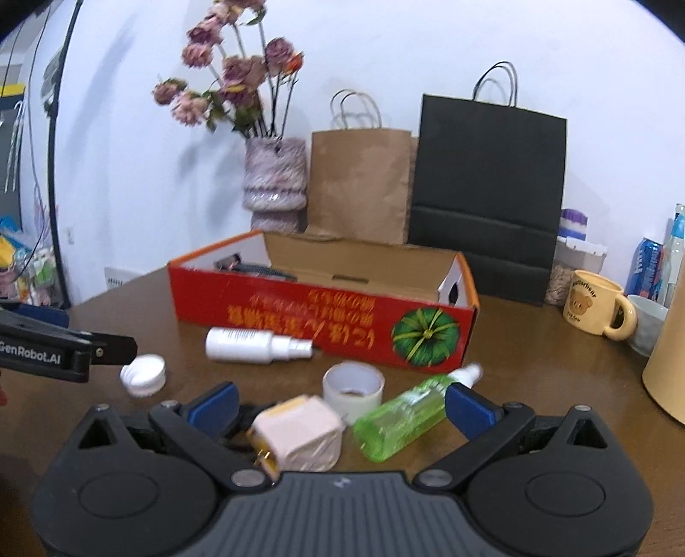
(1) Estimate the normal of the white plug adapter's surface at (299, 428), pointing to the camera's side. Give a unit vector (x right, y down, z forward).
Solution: (0.07, -0.95, -0.32)
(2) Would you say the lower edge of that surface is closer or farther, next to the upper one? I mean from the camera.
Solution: closer
